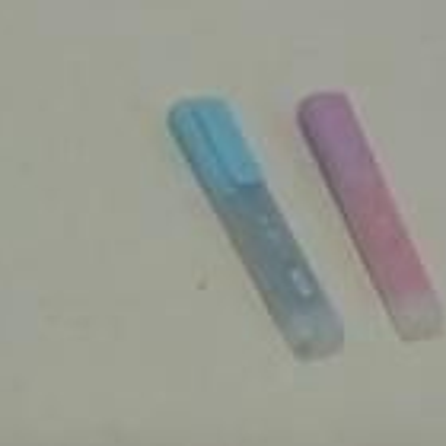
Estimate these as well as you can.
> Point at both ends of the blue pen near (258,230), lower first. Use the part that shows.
(327,356) and (187,97)
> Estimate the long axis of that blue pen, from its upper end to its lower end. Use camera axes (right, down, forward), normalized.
x=0.42, y=0.85, z=-0.32
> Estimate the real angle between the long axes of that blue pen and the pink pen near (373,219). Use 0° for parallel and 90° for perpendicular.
4°
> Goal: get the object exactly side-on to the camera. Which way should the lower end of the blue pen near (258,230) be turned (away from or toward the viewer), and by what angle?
Turn it 18° away from the viewer
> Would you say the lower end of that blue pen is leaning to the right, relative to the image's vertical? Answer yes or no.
Yes
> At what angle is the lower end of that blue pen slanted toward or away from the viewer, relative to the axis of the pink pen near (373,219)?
1° toward
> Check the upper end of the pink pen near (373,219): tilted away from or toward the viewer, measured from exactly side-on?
Away
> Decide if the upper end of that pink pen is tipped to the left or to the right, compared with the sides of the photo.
Left
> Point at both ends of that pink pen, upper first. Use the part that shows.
(315,93) and (427,340)
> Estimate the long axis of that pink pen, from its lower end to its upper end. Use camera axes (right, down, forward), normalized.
x=-0.36, y=-0.88, z=0.30
